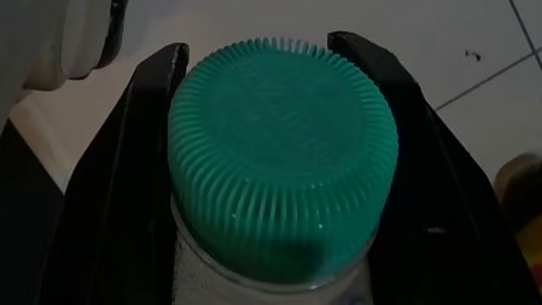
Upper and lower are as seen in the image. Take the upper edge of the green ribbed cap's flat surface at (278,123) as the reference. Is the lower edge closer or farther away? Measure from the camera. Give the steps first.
Normal (right, down, forward): x=0.08, y=-0.56, z=-0.83
Result: closer
